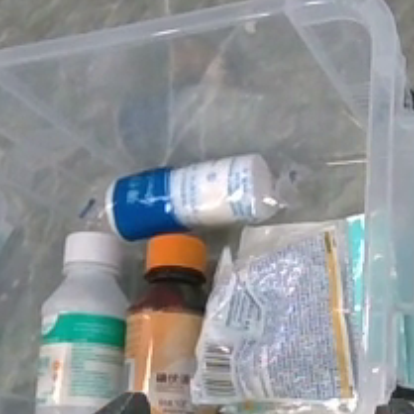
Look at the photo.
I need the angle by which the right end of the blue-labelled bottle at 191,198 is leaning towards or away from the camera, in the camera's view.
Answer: Towards the camera by 25 deg
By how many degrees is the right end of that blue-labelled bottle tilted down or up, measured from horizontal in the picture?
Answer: Up by 9 deg
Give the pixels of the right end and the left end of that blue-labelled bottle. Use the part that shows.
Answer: 275,185 and 106,212
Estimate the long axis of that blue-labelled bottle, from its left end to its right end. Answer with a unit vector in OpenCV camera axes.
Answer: (0.90, -0.14, -0.40)
